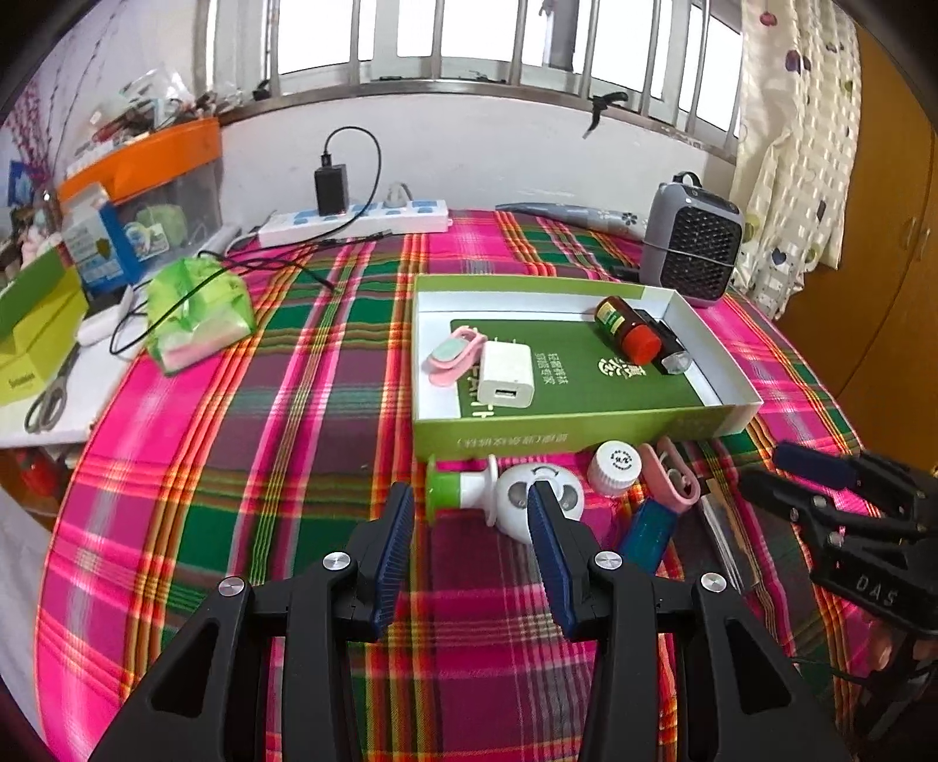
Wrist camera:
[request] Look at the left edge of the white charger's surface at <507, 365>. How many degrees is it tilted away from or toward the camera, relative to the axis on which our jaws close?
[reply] 3° toward the camera
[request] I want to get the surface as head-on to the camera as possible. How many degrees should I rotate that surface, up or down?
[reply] Turn it 51° down
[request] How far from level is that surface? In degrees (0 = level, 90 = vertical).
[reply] 1°
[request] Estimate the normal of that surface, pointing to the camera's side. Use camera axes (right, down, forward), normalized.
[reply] [0.07, -0.74, -0.67]
